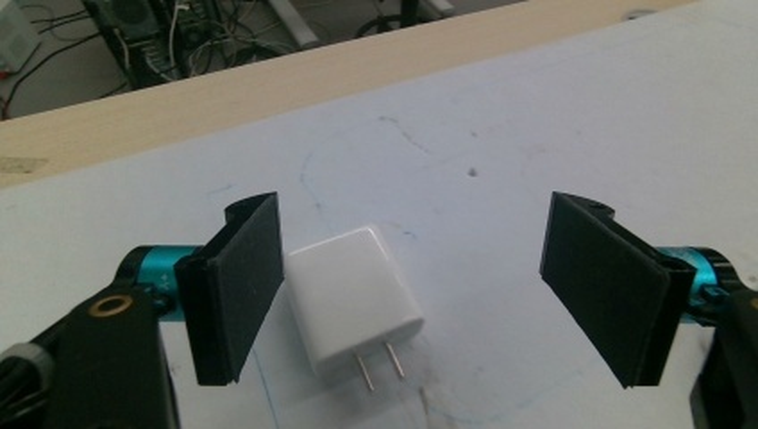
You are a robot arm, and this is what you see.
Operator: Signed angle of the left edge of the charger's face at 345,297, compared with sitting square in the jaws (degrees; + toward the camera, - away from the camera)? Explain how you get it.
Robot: Normal (right, down, forward): x=0.05, y=-0.54, z=-0.84
Line between the fingertips: x=1.00, y=0.00, z=0.00
Result: 3
